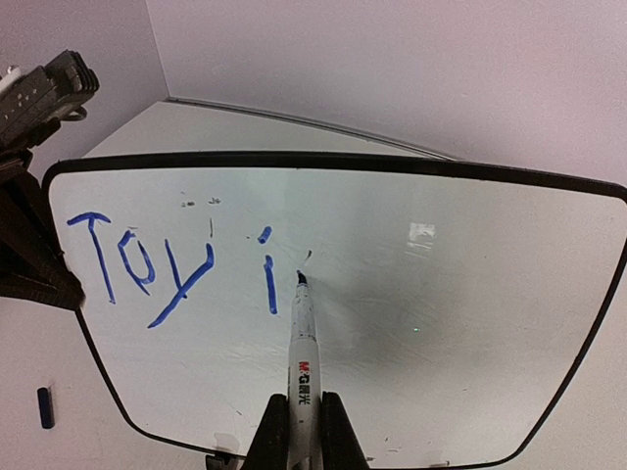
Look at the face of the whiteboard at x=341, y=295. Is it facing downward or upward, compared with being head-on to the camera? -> Downward.
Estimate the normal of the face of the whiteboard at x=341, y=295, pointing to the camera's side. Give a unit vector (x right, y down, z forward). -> (-0.10, 0.39, -0.92)
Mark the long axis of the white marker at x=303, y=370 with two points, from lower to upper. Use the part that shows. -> x=304, y=469 and x=303, y=271
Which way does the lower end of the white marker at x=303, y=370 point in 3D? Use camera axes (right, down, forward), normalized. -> (0.03, 0.48, -0.88)
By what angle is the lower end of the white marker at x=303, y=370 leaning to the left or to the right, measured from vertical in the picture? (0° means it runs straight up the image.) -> 0°.
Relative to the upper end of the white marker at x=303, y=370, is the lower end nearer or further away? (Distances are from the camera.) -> Nearer.
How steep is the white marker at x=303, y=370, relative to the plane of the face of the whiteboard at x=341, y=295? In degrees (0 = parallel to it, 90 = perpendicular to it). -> 81°.
